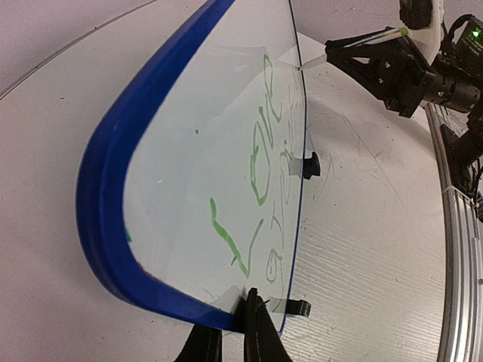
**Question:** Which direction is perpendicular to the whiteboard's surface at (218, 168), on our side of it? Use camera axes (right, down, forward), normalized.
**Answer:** [0.94, 0.01, -0.34]

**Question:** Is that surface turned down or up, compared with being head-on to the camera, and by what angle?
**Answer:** 1 degree up.

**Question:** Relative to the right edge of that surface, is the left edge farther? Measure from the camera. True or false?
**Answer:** False.

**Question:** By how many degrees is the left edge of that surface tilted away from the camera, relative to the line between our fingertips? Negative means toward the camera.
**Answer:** -69

